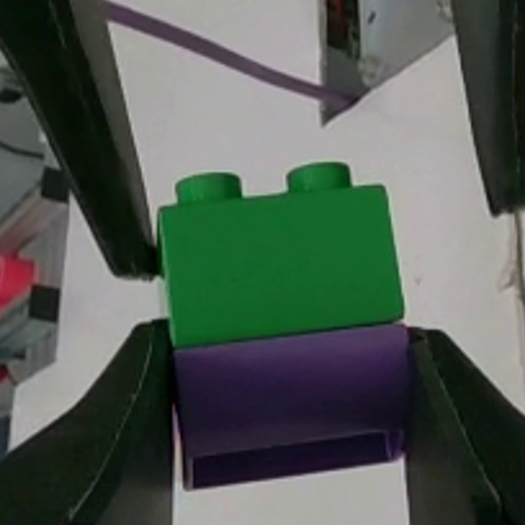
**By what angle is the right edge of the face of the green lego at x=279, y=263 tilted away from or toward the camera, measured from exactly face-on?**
4 deg away from the camera

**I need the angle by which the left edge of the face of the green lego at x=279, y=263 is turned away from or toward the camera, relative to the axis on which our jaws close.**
6 deg toward the camera

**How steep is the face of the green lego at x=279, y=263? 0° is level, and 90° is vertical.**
61 deg

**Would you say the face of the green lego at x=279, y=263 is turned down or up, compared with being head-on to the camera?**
up

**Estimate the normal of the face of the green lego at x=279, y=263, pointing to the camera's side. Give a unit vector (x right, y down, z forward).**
[0.06, -0.17, -0.98]

